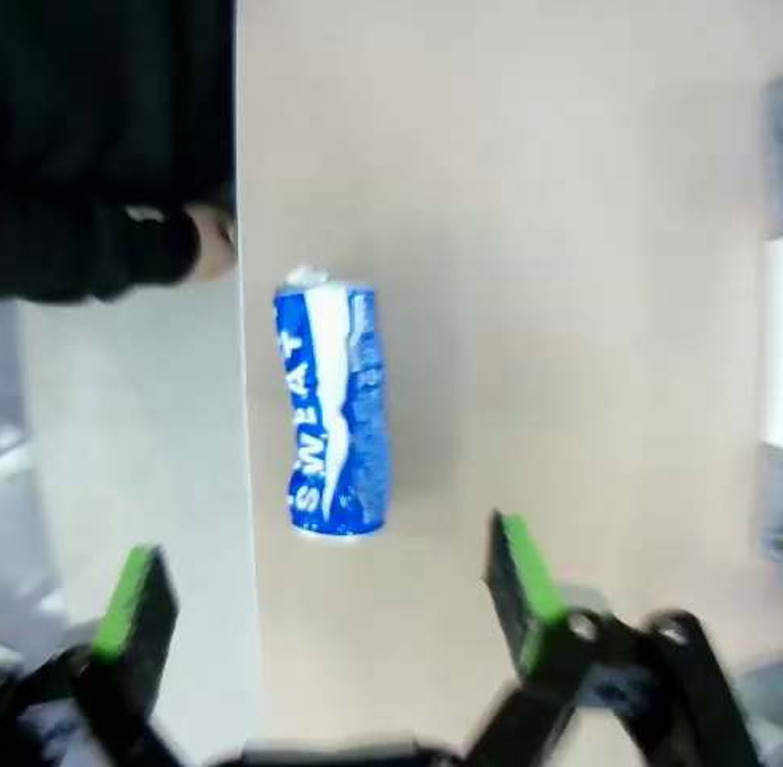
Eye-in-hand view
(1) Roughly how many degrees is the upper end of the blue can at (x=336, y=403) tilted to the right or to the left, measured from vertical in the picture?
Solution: to the left by 5 deg
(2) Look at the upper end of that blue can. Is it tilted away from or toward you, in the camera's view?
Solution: toward me
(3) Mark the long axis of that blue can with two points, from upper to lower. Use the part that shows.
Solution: (x=323, y=270) and (x=348, y=536)
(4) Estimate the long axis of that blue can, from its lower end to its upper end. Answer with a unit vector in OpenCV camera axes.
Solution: x=-0.07, y=-0.98, z=-0.18
